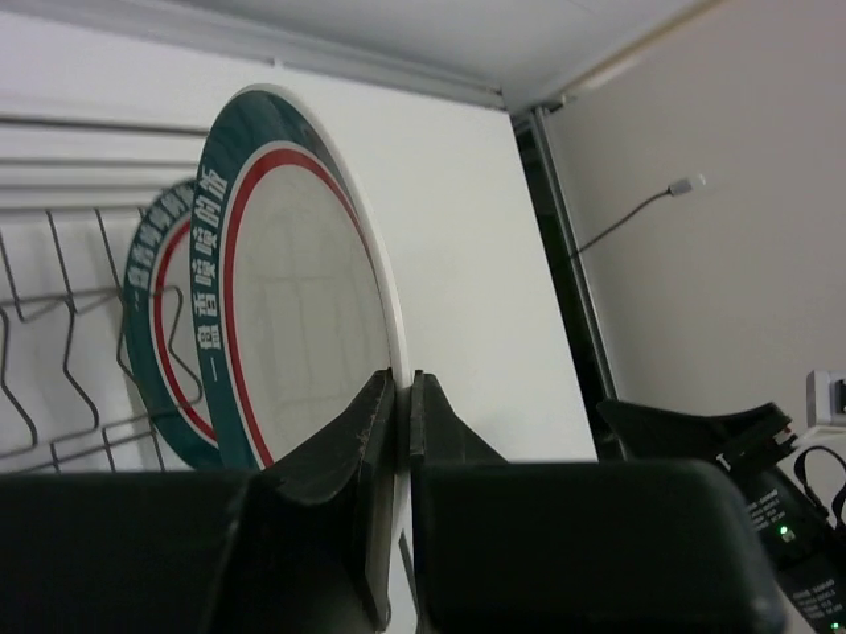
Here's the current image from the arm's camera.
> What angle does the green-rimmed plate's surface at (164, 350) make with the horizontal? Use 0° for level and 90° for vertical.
65 deg
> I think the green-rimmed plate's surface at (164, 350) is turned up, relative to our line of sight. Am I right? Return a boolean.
false
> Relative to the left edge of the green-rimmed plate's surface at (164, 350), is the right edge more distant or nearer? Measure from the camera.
nearer
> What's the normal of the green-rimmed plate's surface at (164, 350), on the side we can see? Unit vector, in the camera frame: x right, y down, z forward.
x=-0.35, y=0.12, z=-0.93
